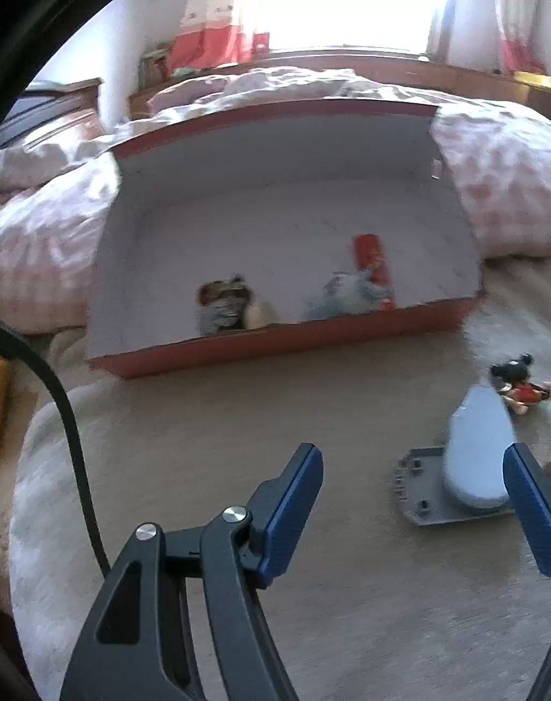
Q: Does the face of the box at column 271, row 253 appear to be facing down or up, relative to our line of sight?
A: Up.
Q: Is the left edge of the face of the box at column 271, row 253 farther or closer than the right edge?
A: Farther.
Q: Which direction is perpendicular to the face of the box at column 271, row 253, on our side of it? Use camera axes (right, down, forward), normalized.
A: (-0.16, -0.31, -0.94)
